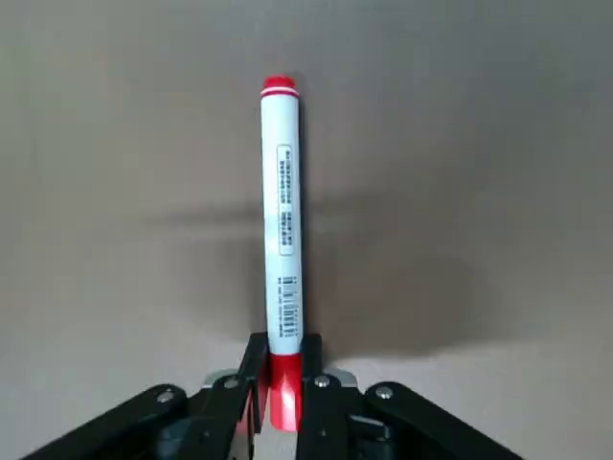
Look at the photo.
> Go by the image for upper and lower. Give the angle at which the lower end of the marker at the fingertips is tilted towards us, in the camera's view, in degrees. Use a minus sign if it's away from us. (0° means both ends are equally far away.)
0
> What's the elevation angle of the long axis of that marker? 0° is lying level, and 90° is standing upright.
0°
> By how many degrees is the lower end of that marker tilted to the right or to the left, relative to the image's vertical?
Right by 1°
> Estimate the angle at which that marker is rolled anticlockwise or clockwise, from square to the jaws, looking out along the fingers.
Anticlockwise by 1°
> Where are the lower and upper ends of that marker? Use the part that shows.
<286, 431> and <278, 75>
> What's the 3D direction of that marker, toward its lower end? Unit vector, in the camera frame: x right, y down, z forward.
x=0.02, y=1.00, z=-0.05
